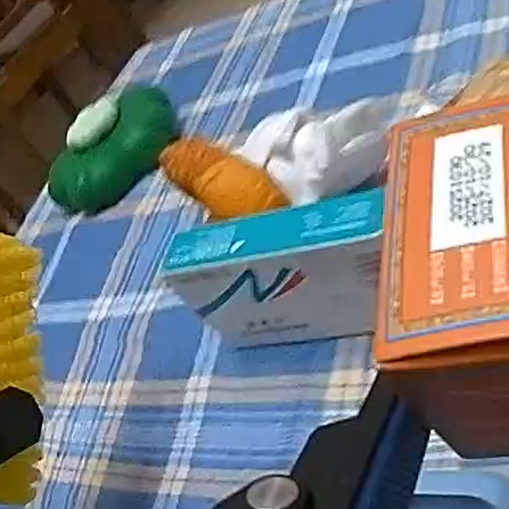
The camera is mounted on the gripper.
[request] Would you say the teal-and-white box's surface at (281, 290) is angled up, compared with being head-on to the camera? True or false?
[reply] False
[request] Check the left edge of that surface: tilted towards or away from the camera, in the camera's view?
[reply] Away from the camera
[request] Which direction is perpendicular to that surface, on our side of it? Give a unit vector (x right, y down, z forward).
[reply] [-0.27, 0.77, -0.57]
